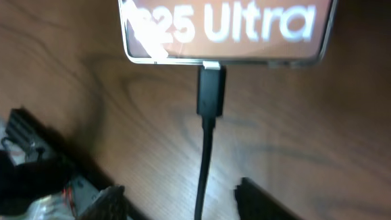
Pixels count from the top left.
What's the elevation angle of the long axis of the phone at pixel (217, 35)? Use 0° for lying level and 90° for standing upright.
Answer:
11 degrees
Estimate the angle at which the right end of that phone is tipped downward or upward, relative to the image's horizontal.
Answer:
0 degrees
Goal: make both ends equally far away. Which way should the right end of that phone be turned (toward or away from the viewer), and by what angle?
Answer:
Turn it 6 degrees away from the viewer
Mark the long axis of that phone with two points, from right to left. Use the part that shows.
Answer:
(329, 36) and (121, 35)
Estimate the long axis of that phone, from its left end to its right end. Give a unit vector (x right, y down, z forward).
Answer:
(0.98, 0.10, -0.16)
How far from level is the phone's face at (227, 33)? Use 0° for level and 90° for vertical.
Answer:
22 degrees
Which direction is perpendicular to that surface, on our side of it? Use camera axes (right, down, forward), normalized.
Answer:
(-0.19, 0.30, -0.94)
